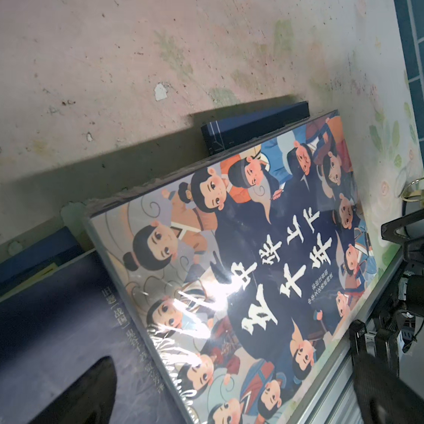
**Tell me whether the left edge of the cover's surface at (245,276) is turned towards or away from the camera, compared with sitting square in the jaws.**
towards

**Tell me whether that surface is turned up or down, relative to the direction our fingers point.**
up

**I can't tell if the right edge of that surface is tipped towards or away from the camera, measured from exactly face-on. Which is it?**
away

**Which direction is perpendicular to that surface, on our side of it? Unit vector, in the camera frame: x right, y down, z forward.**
(0.53, -0.05, -0.85)

